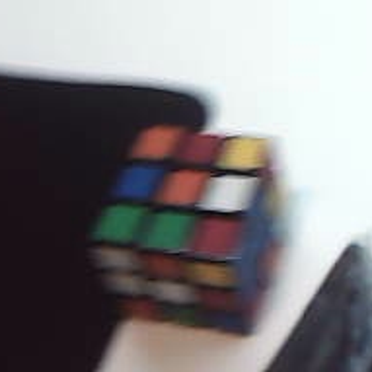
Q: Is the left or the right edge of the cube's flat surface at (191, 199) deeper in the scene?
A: The left edge.
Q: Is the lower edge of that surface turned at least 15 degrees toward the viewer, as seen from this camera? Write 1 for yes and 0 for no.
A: 1
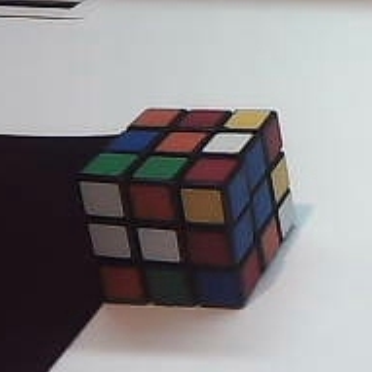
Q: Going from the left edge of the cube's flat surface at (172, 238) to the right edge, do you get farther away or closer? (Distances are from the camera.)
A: Closer.
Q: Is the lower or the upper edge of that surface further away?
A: The lower edge.
